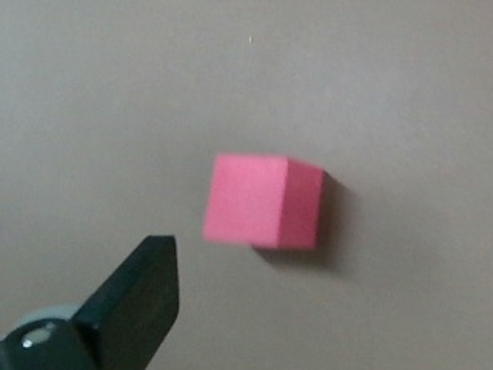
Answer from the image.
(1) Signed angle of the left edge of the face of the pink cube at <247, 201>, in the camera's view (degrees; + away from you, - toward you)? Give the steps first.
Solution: Normal (right, down, forward): [-0.52, -0.12, -0.85]
Result: 31
